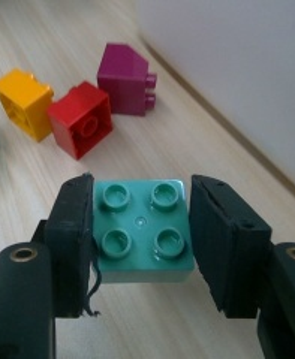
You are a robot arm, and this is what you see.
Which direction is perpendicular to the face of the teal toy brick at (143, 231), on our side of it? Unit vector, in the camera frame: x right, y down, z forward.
x=0.11, y=-0.50, z=-0.86
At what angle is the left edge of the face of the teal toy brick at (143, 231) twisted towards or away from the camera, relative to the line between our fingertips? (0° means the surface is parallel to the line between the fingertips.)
0°.
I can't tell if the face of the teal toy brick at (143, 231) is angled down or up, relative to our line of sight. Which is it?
Up.
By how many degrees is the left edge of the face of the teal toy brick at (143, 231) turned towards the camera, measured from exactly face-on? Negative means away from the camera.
6
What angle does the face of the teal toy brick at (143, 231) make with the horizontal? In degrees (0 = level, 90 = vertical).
5°.
